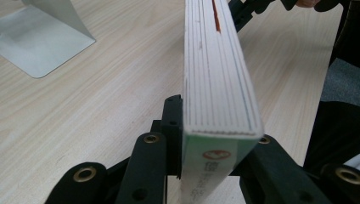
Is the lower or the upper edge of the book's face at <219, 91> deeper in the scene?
upper
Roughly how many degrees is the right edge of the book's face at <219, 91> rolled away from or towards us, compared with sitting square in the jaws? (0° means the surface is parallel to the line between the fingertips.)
away by 3 degrees
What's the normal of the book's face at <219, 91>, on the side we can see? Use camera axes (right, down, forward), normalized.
x=0.05, y=-0.57, z=-0.82
